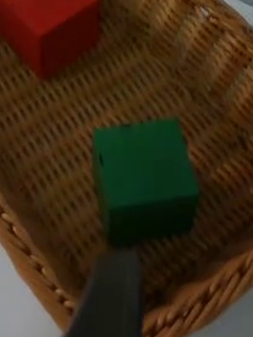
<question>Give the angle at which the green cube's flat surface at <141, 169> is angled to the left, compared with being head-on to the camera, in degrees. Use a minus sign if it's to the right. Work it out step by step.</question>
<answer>Normal (right, down, forward): (0.08, -0.48, -0.87)
Result: -6</answer>
